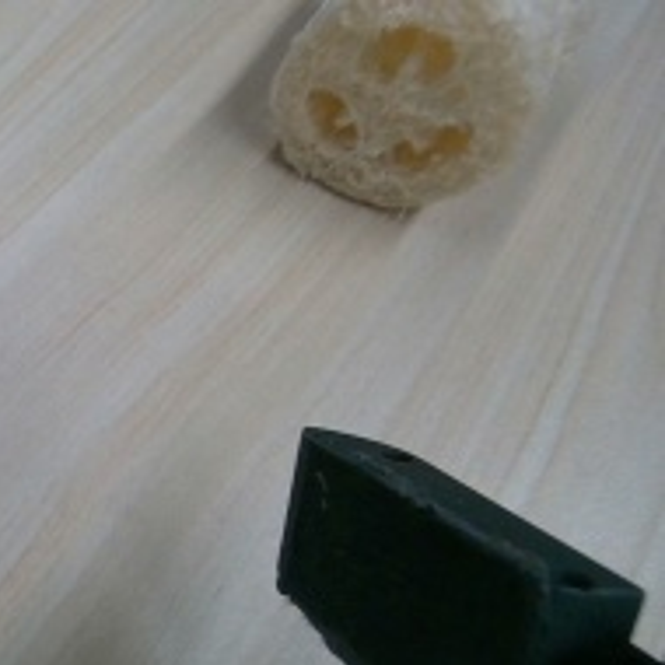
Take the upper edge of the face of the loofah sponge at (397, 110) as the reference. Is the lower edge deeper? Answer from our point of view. yes
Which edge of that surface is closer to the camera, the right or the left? the right edge
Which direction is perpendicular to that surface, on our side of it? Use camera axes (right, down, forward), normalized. [-0.33, 0.65, -0.69]
